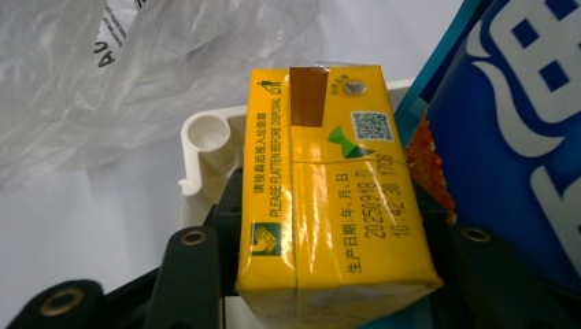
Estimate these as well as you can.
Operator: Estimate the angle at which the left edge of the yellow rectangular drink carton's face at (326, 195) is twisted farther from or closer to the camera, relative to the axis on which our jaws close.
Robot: Farther from the camera by 4°
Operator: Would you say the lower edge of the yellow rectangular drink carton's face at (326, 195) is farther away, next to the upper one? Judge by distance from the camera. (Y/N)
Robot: N
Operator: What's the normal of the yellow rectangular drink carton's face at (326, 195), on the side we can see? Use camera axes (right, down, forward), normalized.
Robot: (-0.06, -0.47, -0.88)
